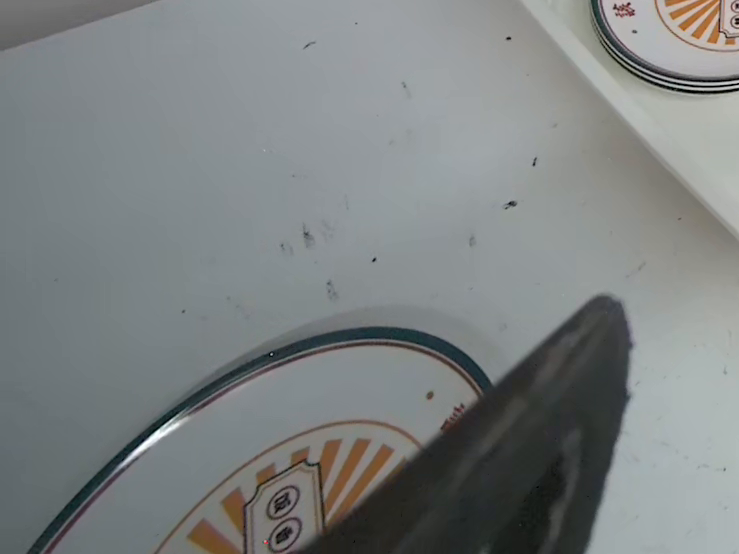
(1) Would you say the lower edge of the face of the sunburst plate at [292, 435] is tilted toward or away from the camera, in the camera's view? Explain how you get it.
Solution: Normal (right, down, forward): (-0.39, -0.43, -0.81)
Result: toward
